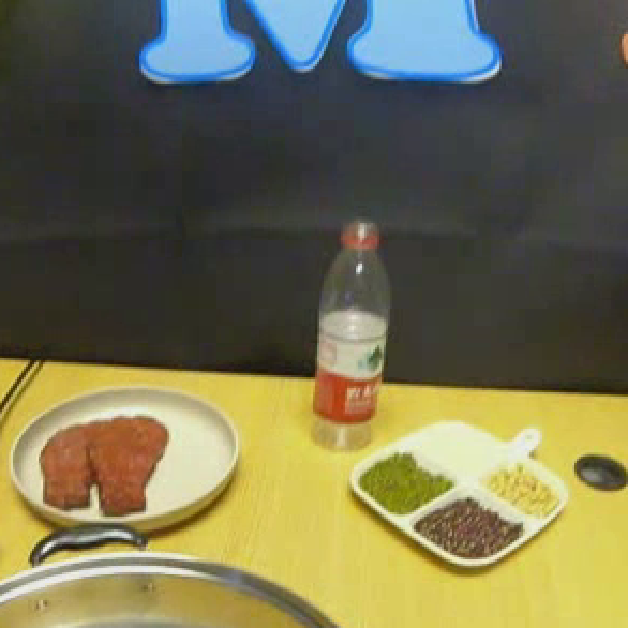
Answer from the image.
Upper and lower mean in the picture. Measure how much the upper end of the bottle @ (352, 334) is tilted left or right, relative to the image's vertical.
Right by 5°.
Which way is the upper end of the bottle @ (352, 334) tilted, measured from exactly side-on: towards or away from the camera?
Towards.
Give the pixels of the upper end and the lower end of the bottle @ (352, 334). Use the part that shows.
(359, 219) and (339, 449)
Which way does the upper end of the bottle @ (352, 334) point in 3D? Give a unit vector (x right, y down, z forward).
[0.06, -0.96, -0.26]
